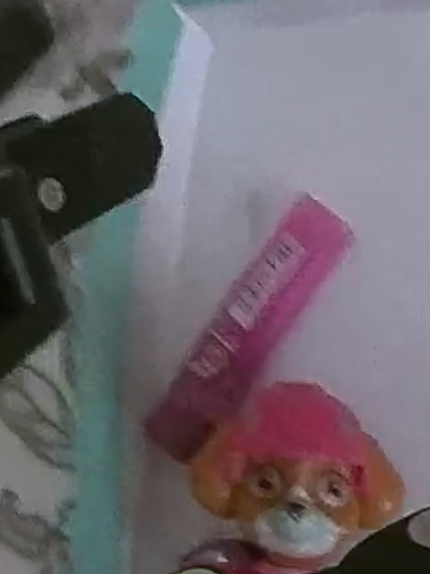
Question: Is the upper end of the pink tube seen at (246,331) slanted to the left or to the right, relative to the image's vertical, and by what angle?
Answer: 35 deg right

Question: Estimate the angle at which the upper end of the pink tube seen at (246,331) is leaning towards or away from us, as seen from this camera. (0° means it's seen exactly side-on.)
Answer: 11 deg towards

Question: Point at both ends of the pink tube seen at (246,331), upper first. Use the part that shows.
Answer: (332,212) and (165,452)

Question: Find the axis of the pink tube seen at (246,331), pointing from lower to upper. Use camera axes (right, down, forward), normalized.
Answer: [0.59, -0.79, -0.17]

